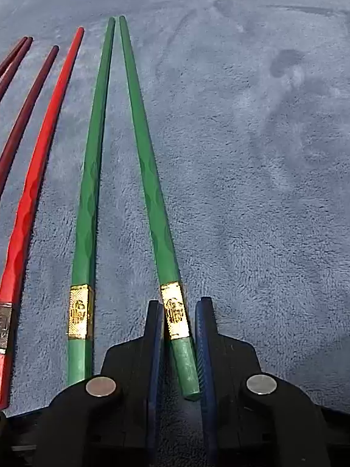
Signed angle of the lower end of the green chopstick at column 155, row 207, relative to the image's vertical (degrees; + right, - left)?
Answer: 11
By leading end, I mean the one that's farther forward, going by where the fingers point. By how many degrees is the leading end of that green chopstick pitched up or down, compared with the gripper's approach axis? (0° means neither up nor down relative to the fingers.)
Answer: 42° up
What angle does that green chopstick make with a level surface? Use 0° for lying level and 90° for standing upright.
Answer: 0°
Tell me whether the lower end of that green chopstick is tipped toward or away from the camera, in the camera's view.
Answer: Toward the camera
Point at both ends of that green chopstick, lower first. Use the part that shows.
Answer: column 193, row 399 and column 122, row 16
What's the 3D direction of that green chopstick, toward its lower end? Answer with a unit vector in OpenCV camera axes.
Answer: (0.18, 0.84, -0.52)
